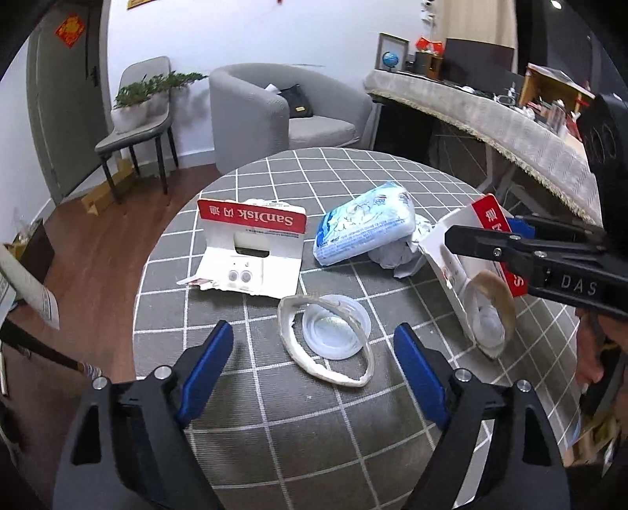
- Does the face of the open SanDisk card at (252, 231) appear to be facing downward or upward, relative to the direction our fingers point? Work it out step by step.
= Normal (right, down, forward): [-0.10, 0.74, -0.67]
Fingers: [-0.02, -0.24, 0.97]
Result: Downward
